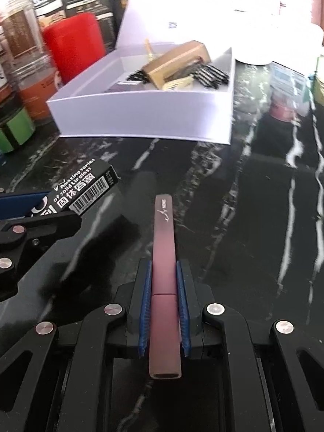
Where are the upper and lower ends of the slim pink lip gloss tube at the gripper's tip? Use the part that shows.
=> <163, 194> and <163, 379>
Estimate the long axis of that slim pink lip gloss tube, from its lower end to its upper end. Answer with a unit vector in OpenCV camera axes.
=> x=0.00, y=-0.76, z=0.65
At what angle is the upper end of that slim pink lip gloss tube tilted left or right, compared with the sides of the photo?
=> 0°.
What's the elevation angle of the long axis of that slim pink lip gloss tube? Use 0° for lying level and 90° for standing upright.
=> 7°.
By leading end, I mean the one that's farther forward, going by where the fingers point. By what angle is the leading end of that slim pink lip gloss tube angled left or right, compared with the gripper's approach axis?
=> 0°.
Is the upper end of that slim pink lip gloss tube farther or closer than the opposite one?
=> Farther.
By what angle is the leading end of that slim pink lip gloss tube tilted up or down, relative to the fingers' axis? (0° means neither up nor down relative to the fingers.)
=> Up by 32°.
